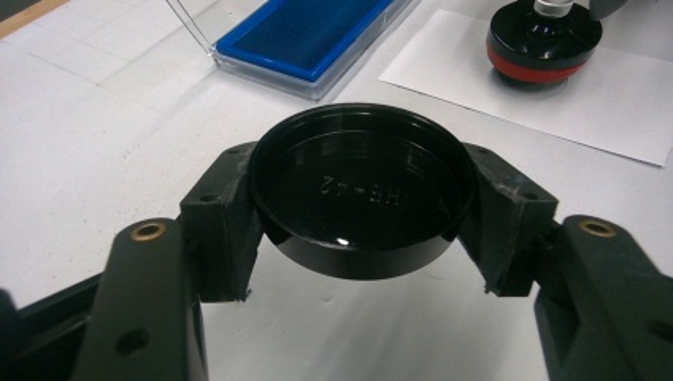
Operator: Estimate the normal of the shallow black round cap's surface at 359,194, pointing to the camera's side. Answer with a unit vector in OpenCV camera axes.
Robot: [0.03, -0.67, -0.74]
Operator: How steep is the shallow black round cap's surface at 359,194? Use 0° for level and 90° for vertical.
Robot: 11 degrees.
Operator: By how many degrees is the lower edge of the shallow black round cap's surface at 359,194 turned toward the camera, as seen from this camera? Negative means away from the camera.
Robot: 42
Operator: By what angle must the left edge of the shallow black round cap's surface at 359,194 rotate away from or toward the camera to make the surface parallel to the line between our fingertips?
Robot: Turn it away from the camera by 1 degree.
